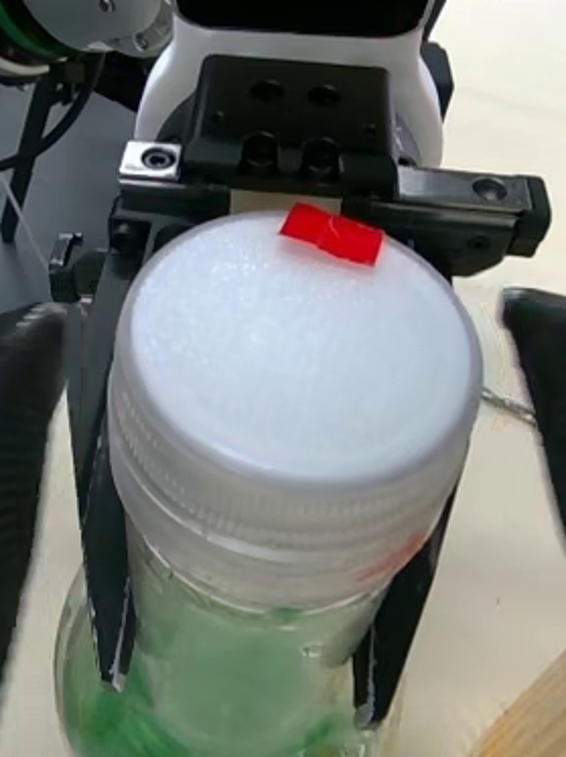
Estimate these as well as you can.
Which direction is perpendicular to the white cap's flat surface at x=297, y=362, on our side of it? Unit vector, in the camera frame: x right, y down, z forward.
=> x=0.16, y=-0.58, z=-0.80
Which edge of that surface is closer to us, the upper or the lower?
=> Lower
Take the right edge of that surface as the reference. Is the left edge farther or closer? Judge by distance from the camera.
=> Closer
